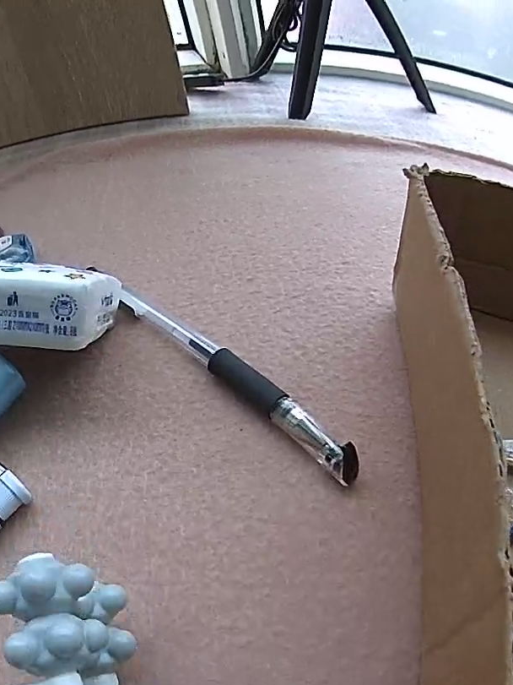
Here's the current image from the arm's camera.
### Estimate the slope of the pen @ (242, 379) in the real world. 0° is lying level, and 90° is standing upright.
1 deg.

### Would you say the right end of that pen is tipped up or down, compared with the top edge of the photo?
Down.

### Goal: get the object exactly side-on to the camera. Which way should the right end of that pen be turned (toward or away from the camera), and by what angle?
Turn it 33 deg away from the camera.

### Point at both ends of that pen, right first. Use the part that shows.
(356, 477) and (119, 292)

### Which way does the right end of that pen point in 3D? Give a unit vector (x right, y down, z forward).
[0.70, 0.49, -0.52]

